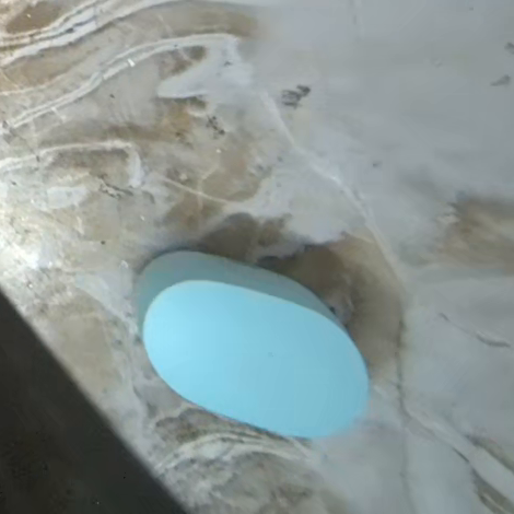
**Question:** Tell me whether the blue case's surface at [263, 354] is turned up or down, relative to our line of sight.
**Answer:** Down

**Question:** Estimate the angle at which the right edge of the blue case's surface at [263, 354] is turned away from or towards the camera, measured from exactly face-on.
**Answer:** 13 degrees away

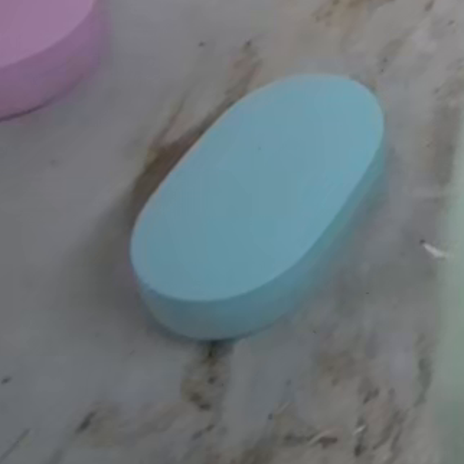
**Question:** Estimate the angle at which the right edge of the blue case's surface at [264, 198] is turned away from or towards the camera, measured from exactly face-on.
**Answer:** 9 degrees towards

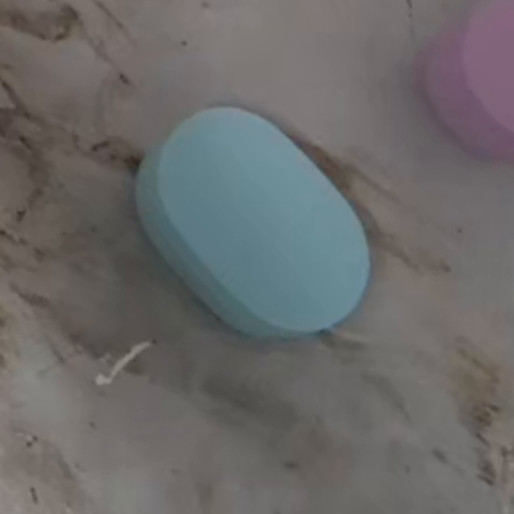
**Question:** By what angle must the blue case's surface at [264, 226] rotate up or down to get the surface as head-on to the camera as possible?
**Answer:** Turn it 12 degrees down

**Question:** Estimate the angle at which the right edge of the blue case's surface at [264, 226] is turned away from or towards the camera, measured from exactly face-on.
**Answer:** 25 degrees away

